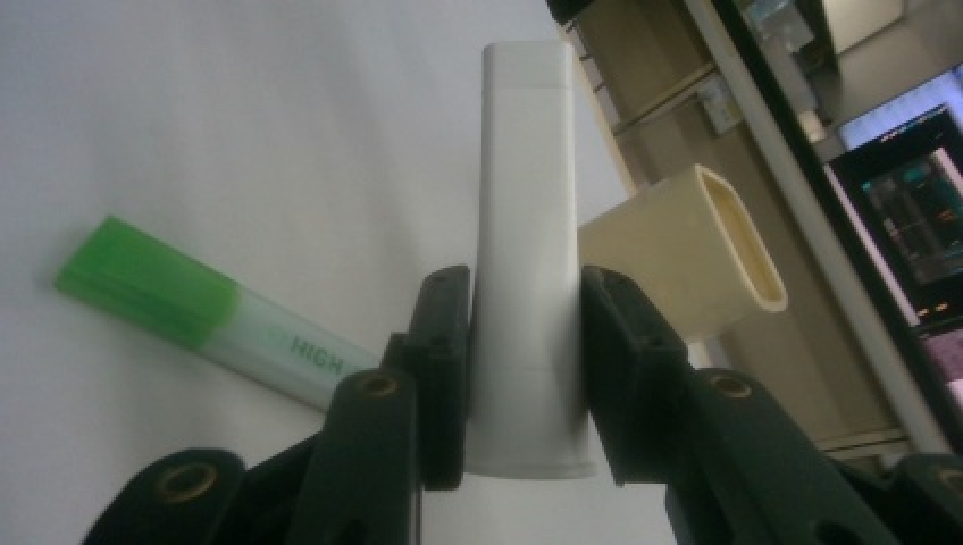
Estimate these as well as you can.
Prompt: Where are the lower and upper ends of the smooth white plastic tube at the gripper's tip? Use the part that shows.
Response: column 522, row 477 and column 530, row 42

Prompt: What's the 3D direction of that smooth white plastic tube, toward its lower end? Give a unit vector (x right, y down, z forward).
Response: (-0.04, 0.97, -0.25)

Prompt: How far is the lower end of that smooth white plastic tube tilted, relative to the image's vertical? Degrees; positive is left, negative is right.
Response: 1

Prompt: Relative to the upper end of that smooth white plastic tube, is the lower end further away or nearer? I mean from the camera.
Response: Nearer

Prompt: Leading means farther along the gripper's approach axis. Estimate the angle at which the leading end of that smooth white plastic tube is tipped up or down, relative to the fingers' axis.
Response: 57 deg up

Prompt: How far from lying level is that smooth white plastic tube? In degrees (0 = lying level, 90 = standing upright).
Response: 15 deg

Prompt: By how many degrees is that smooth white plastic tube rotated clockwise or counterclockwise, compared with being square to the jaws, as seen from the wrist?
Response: 3 deg clockwise

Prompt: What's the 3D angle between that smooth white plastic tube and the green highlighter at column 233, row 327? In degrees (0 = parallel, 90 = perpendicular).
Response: 70 deg

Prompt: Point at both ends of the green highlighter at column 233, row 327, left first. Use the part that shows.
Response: column 77, row 250 and column 362, row 390

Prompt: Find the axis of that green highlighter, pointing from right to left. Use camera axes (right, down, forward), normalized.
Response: (-0.70, -0.52, -0.49)

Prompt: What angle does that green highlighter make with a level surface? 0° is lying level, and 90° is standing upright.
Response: 1 deg

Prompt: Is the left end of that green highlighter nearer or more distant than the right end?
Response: Nearer

